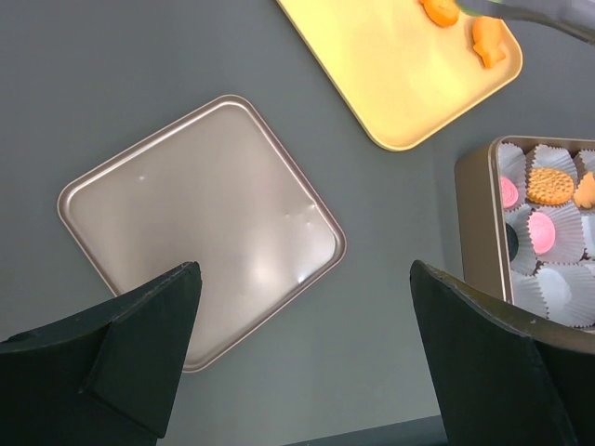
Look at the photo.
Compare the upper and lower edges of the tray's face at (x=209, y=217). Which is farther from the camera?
Upper

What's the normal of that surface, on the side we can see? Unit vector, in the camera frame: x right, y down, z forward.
(0.20, -0.13, -0.97)

